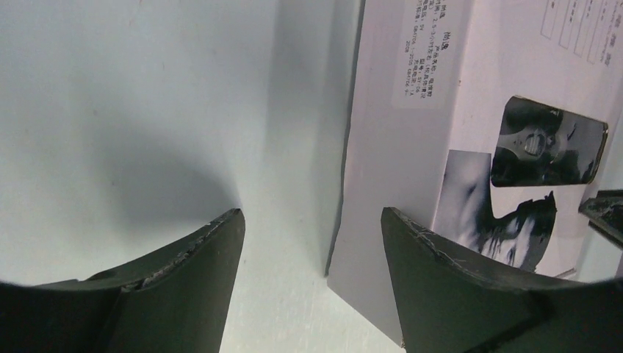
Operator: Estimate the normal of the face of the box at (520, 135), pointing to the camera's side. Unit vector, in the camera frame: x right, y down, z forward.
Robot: [0.54, 0.20, -0.81]
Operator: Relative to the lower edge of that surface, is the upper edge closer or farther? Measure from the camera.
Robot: closer
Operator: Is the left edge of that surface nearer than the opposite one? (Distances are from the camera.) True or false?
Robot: true
